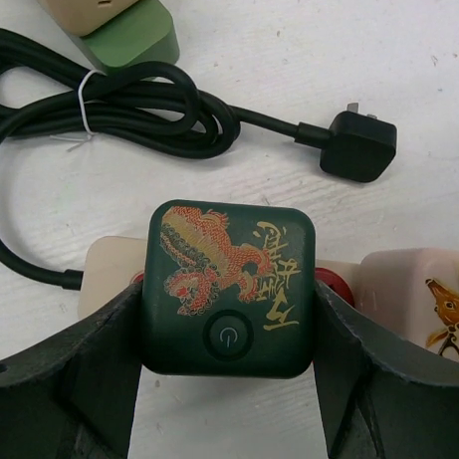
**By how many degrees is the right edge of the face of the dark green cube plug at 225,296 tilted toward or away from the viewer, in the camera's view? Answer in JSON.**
{"direction": "none", "degrees": 0}

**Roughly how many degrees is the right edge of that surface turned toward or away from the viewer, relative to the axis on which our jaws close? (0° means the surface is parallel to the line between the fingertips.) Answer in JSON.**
{"direction": "away", "degrees": 3}

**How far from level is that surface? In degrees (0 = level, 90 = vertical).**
2 deg.

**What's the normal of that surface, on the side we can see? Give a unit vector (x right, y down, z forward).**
(0.02, -0.15, -0.99)

